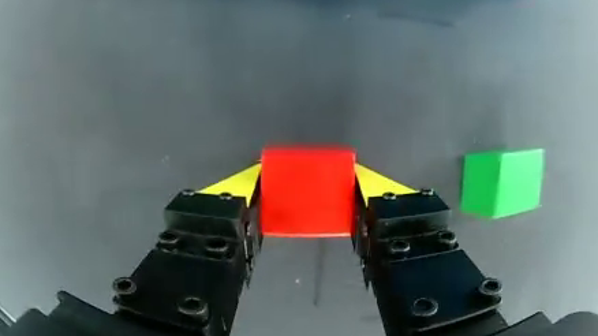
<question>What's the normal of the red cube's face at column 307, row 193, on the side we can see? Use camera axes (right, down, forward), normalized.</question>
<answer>(-0.08, 0.03, -1.00)</answer>
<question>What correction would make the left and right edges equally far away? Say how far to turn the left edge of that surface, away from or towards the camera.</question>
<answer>turn it 3° towards the camera</answer>
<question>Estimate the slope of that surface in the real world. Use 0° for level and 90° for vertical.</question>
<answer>7°</answer>
